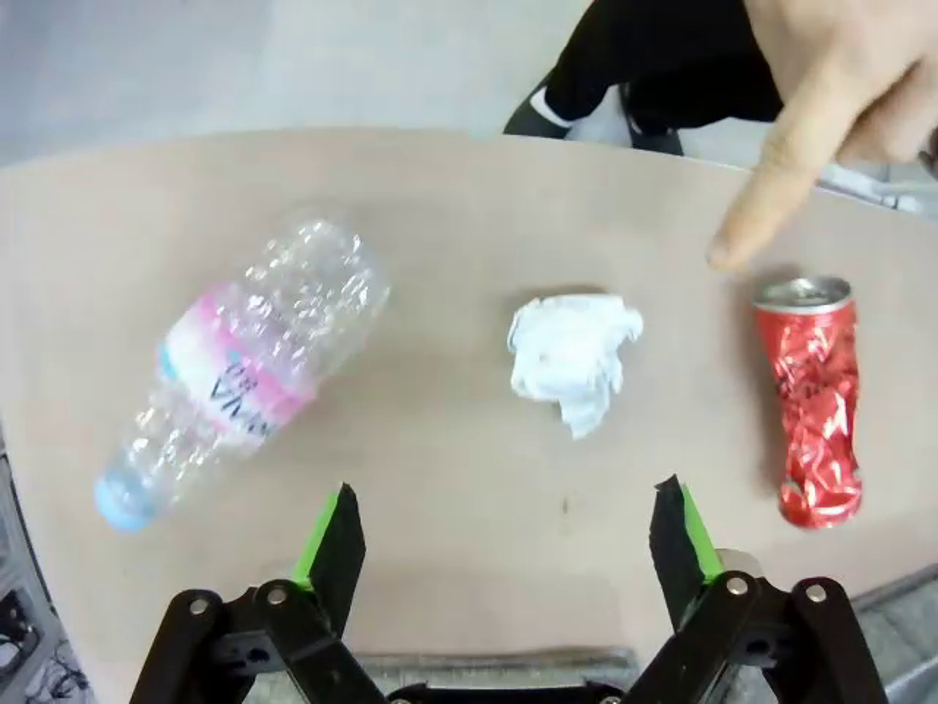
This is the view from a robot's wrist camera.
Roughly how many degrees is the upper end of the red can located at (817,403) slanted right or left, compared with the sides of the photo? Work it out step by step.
Ends: upper (803,278); lower (818,528)
Result: Left by 3 degrees
